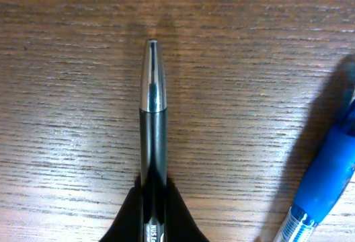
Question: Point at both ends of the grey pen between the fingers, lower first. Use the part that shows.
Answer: 154,241 and 152,39

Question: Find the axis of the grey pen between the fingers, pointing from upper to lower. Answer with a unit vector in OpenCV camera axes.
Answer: (-0.03, 0.93, 0.38)

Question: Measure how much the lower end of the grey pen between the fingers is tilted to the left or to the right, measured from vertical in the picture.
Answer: right by 1 degree

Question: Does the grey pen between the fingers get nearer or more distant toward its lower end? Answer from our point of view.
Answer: more distant

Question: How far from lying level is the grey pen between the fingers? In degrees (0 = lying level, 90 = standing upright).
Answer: 7 degrees

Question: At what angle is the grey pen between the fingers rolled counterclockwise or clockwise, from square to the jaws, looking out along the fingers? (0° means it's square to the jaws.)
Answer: CCW by 1 degree

